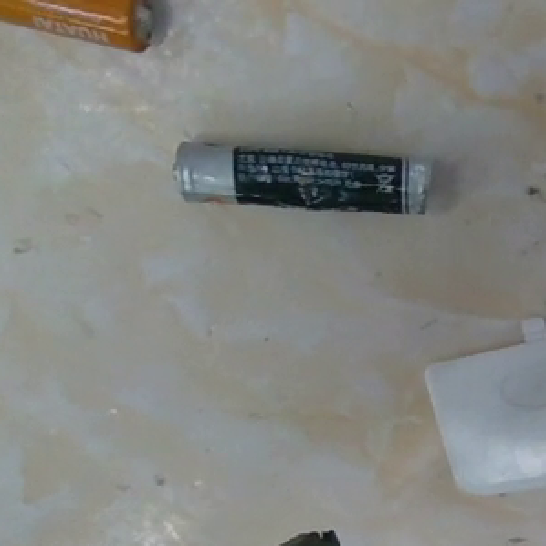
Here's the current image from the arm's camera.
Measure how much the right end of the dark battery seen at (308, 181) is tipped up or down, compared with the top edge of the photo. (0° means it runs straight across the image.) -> down by 3°
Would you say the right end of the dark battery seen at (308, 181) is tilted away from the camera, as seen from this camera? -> no
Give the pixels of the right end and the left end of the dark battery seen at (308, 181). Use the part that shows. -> (431, 188) and (174, 173)
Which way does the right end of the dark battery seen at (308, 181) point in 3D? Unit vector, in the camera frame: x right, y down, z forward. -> [0.98, 0.01, -0.22]
